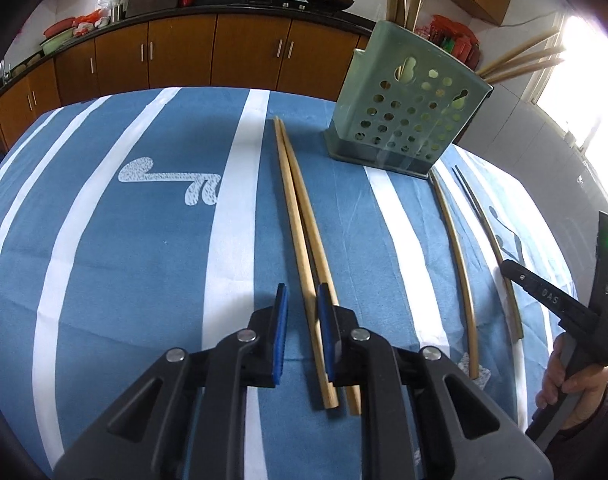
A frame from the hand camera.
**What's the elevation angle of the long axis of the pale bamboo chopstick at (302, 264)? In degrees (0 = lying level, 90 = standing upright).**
0 degrees

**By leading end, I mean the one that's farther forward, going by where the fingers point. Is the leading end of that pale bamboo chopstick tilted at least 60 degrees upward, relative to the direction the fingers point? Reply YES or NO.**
NO

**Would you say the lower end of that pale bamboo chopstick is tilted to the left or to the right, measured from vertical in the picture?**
right

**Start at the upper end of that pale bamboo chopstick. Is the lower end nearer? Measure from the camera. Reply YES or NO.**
YES

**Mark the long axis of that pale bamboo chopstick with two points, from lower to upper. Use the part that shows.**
(329, 408) and (276, 117)

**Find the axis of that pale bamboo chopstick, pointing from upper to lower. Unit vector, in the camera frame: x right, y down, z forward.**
x=0.17, y=0.84, z=-0.51

